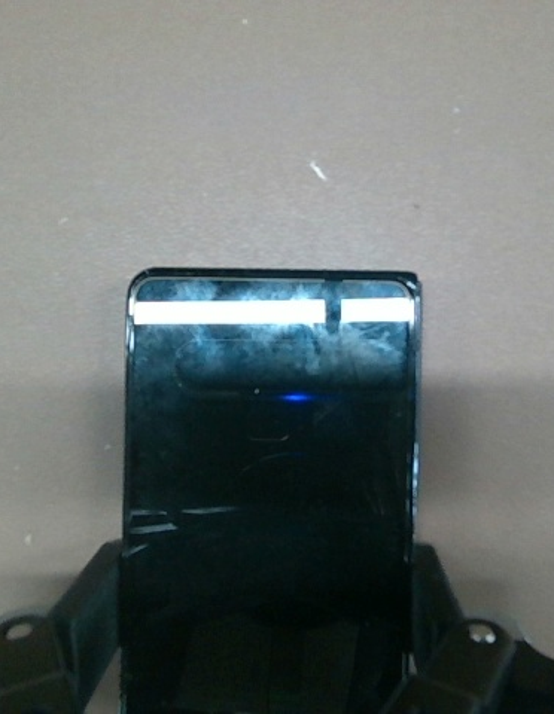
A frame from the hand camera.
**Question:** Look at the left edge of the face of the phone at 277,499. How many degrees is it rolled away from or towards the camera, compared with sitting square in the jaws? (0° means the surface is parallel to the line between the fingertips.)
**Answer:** 0 degrees

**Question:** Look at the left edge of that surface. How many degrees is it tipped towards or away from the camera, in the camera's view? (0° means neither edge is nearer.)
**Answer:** Away from the camera by 2 degrees

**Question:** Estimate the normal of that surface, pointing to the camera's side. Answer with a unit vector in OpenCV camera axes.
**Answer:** [-0.04, 0.03, -1.00]

